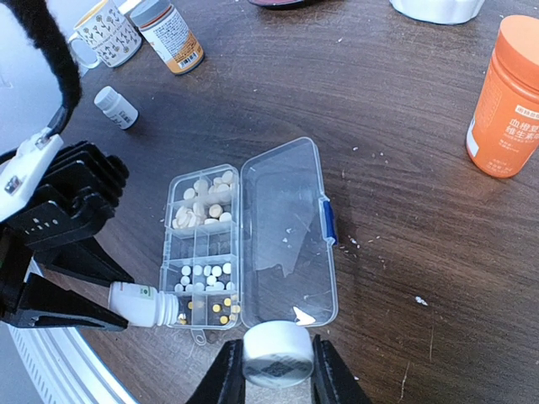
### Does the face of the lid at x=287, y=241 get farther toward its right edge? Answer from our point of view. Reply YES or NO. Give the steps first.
Normal (right, down, forward): [-0.33, -0.40, -0.86]
Result: NO

